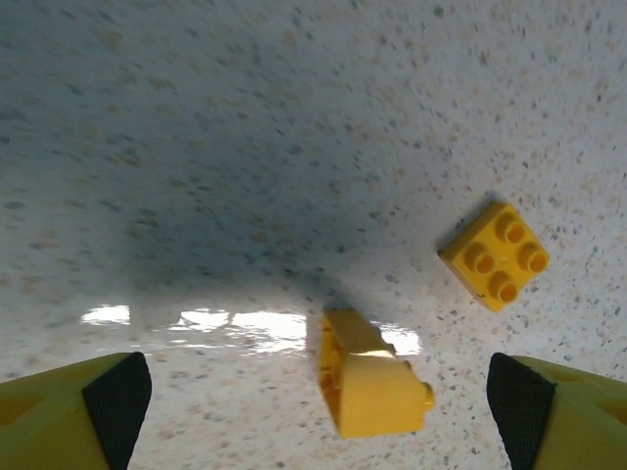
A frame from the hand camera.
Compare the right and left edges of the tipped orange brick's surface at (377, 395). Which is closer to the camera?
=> Left.
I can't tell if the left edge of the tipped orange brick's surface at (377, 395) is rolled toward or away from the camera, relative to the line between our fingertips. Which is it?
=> Toward.
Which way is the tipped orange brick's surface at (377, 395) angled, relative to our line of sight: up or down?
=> Down.
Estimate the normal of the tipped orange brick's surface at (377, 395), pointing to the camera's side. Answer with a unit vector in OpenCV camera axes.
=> (0.17, 0.20, -0.97)
